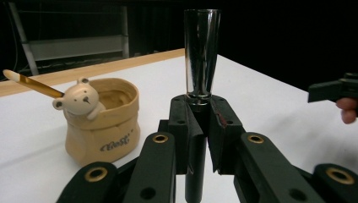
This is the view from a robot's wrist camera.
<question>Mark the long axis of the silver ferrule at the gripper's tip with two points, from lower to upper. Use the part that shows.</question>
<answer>(200, 105) and (202, 9)</answer>
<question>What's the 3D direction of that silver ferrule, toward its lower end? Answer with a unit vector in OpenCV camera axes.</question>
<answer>(0.04, 0.88, 0.48)</answer>
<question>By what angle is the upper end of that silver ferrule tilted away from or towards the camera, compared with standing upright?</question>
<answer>Away from the camera by 4 degrees.</answer>
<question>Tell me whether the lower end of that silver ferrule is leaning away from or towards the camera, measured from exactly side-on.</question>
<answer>Away from the camera.</answer>
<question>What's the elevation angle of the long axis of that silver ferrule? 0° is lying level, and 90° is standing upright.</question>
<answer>79 degrees.</answer>
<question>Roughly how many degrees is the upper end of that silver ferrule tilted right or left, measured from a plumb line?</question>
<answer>Left by 10 degrees.</answer>
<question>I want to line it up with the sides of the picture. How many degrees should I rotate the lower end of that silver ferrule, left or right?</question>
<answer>Turn it right by 1 degree.</answer>
